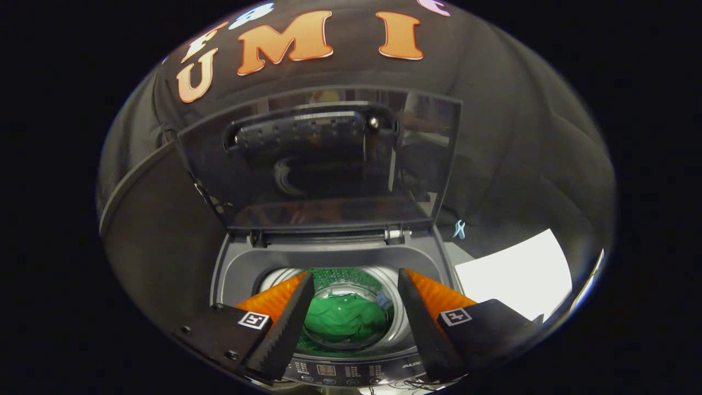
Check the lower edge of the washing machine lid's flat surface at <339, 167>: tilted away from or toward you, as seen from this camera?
away

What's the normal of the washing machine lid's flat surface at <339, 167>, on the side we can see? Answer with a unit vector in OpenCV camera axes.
x=0.03, y=0.62, z=-0.78

